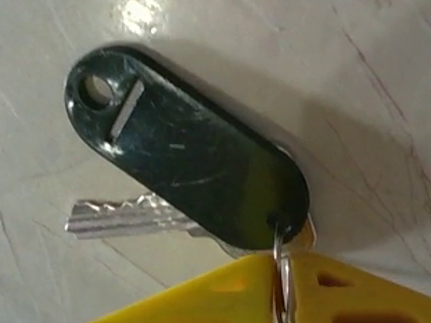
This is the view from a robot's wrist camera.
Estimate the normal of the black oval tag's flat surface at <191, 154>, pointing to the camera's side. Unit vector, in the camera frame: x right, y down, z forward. [-0.32, 0.51, -0.80]
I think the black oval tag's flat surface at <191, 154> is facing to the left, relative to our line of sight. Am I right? Yes.
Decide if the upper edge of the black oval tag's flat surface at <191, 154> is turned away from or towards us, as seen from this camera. Towards us.
